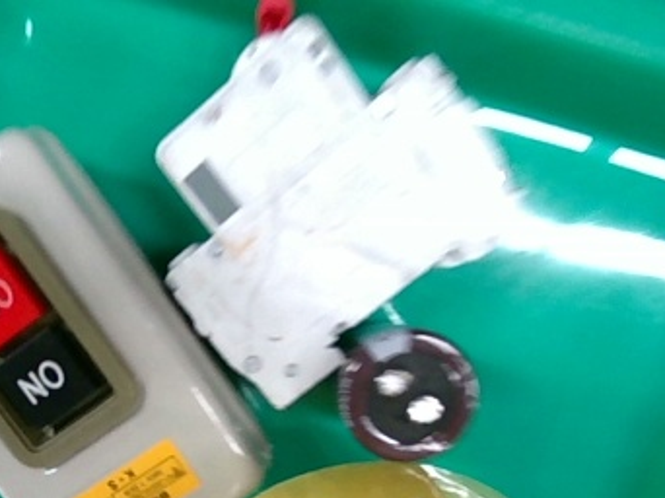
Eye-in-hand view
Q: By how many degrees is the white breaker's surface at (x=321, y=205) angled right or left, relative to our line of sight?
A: Right by 5°
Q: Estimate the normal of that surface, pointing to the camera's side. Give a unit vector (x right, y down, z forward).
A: [0.11, 0.02, -0.99]
